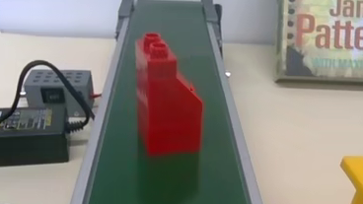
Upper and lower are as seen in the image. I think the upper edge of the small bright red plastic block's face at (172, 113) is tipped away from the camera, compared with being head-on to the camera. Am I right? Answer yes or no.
no
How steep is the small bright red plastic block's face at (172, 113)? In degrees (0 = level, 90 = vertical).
88 deg
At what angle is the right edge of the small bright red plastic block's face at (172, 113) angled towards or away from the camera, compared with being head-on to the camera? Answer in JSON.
{"direction": "away", "degrees": 13}
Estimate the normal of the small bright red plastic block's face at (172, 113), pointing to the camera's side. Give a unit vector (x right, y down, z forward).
[0.22, 0.40, -0.89]
